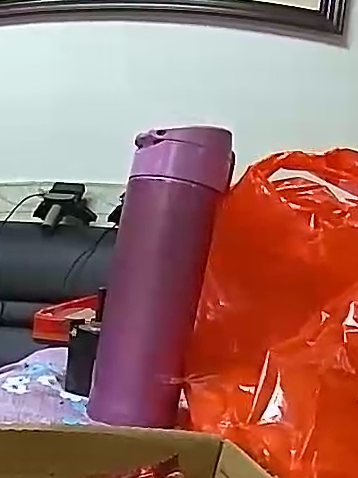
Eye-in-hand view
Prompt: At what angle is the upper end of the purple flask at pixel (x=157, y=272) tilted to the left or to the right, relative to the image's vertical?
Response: 11 degrees to the right.

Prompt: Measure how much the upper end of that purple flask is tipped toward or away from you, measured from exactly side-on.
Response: 4 degrees away from me.

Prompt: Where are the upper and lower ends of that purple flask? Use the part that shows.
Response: (x=188, y=122) and (x=128, y=426)

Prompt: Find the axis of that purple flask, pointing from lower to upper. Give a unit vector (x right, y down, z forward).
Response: x=0.19, y=-0.98, z=0.12

